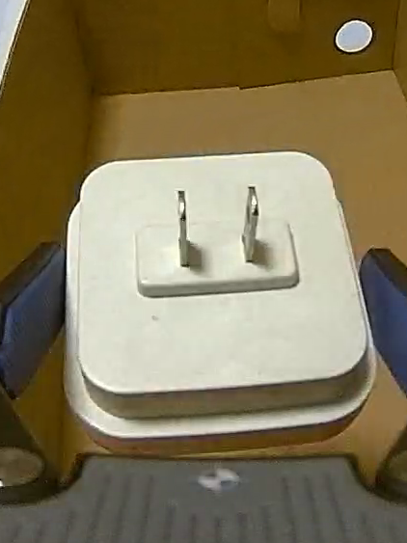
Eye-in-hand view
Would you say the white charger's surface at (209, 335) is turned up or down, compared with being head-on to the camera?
up
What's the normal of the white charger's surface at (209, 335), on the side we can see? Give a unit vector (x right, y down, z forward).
[-0.02, -0.60, -0.80]
